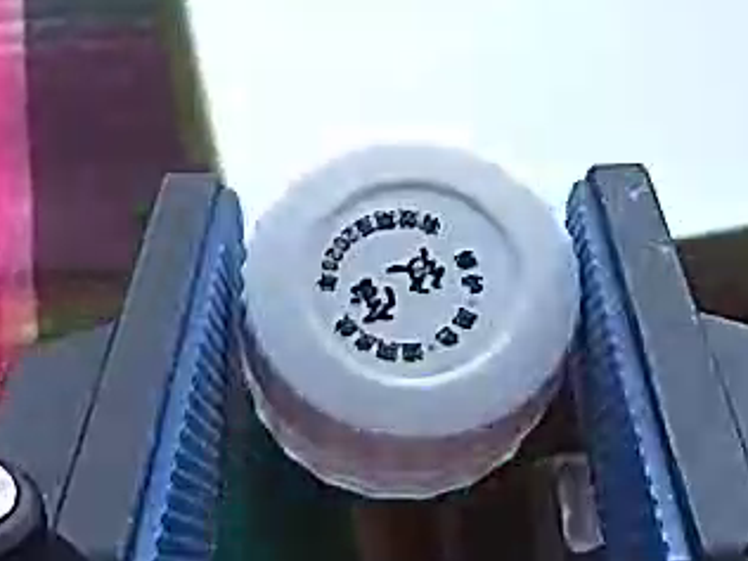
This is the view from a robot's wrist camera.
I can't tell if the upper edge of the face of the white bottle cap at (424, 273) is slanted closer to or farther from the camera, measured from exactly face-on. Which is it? farther
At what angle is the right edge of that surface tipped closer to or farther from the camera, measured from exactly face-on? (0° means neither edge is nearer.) 1 degree closer
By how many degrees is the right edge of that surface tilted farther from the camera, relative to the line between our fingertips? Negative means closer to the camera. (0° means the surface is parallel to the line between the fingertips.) -3
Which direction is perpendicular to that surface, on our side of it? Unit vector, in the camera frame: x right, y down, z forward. x=-0.05, y=-0.23, z=-0.97
